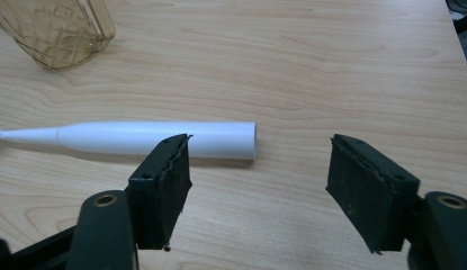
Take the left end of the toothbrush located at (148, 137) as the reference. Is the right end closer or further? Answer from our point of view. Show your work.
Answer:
Ends: right (256, 137); left (0, 136)
Axis, left to right (right, down, forward): (0.99, 0.00, -0.16)
Result: closer
